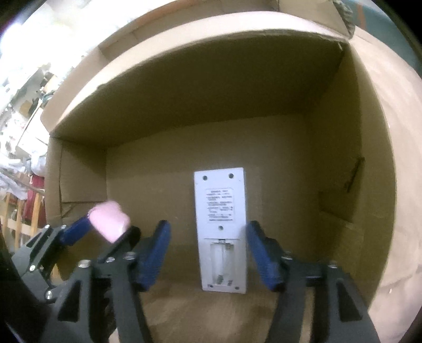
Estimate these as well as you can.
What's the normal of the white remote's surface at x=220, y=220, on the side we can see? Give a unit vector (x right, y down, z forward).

(-0.28, -0.08, -0.96)

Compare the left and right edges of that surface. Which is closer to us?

The right edge.

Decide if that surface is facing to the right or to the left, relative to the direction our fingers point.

To the left.

